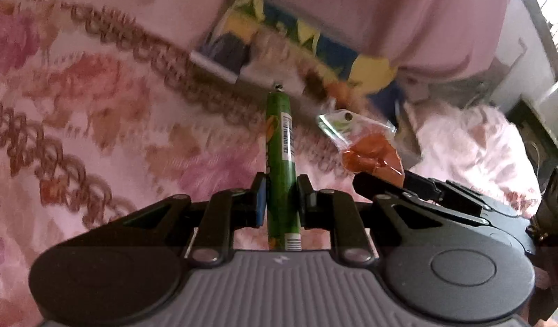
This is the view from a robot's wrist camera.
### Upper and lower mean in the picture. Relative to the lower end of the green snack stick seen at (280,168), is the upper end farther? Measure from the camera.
Yes.

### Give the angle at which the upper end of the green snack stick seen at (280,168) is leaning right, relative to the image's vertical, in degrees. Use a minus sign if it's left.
-3

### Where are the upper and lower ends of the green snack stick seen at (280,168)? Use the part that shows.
(276,85) and (285,251)

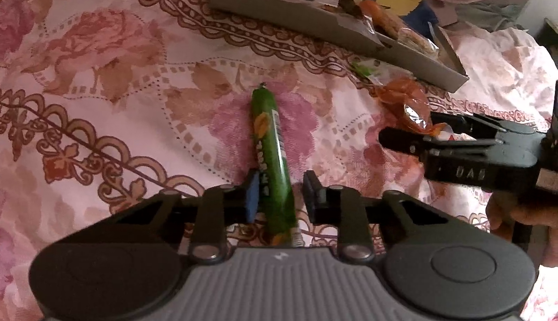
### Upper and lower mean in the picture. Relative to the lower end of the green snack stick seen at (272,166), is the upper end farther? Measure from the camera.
Yes.

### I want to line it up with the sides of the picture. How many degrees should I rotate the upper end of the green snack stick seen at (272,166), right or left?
Turn it right by 9°.

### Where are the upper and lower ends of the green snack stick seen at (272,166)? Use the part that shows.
(260,83) and (285,248)

